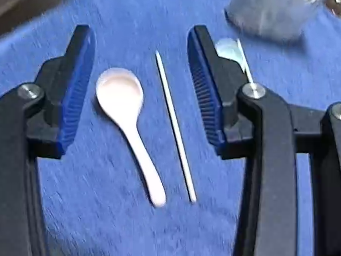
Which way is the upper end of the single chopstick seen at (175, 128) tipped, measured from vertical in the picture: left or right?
left
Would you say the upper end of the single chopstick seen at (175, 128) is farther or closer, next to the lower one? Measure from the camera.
farther
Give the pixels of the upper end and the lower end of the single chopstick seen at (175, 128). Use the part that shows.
(157, 51) and (194, 203)
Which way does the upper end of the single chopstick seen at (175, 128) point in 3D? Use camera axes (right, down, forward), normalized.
x=-0.21, y=-0.90, z=0.38
